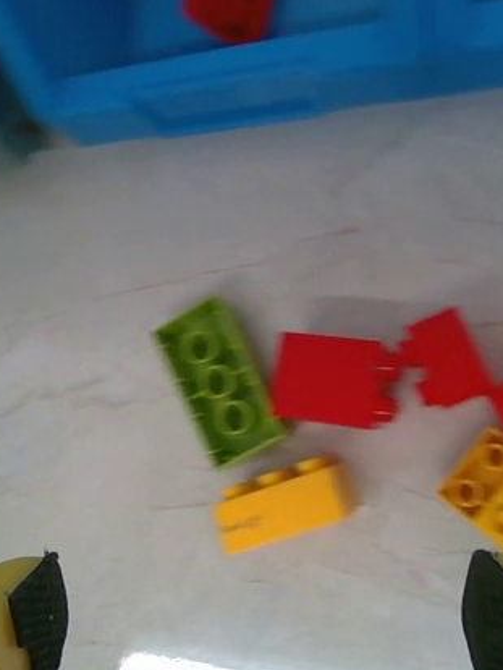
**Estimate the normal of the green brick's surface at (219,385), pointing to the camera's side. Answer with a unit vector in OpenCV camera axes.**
x=-0.35, y=-0.08, z=-0.94

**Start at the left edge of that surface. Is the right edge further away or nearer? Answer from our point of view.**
Nearer

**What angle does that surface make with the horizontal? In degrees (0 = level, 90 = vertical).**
3 degrees

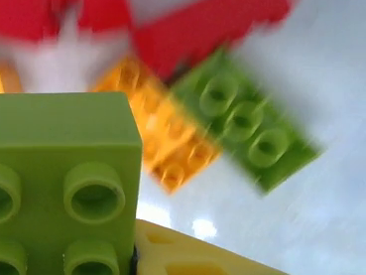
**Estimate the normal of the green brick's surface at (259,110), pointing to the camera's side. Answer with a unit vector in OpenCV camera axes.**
x=0.14, y=0.28, z=-0.95

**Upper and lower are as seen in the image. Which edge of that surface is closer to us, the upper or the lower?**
The upper edge

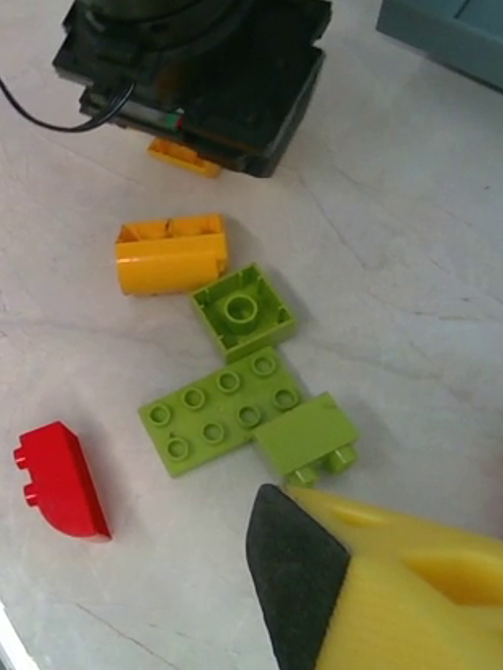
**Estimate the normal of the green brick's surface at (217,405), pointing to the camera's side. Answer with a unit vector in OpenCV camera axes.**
x=-0.02, y=-0.35, z=-0.94

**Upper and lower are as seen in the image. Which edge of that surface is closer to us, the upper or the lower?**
The lower edge

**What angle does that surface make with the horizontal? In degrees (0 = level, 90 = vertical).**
1 degree

